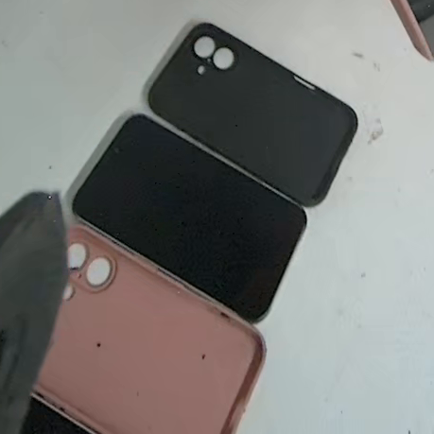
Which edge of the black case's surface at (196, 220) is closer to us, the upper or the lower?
the lower edge

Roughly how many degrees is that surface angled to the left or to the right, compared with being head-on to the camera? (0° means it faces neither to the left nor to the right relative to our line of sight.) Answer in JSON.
{"direction": "right", "degrees": 1}

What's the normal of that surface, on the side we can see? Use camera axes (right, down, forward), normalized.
x=0.03, y=-0.24, z=-0.97

